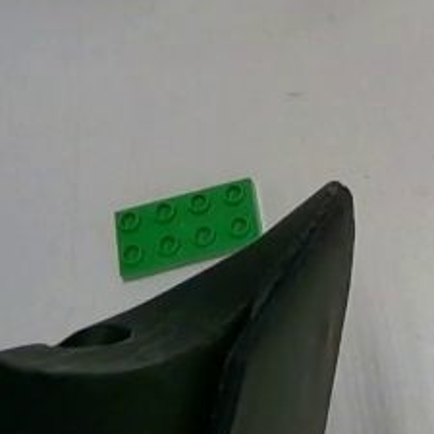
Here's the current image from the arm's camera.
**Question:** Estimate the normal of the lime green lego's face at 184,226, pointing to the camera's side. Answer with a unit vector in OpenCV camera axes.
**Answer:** (-0.27, -0.29, -0.92)

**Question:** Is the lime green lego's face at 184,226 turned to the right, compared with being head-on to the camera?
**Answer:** no

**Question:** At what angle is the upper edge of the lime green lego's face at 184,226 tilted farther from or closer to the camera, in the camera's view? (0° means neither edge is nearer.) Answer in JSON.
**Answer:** {"direction": "farther", "degrees": 17}

